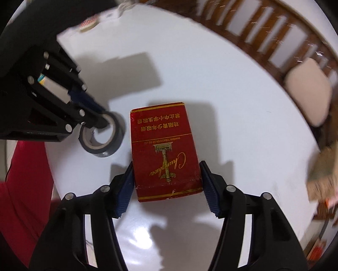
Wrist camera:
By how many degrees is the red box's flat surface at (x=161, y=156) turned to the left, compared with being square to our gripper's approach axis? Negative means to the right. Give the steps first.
Normal (right, down, forward): [0.01, -0.32, -0.95]
Fingers: [0.00, -0.28, 0.96]
Result: 0

